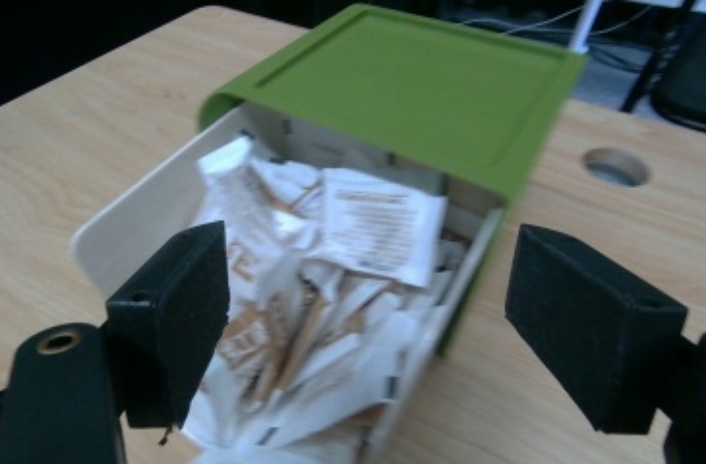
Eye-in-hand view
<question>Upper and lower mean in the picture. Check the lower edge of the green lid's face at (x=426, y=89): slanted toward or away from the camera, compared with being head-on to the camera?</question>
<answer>Toward.</answer>
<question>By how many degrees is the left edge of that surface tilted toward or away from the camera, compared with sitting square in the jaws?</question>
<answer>Away by 2 degrees.</answer>
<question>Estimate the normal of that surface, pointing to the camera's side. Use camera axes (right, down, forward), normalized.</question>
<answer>[0.02, -0.67, -0.74]</answer>
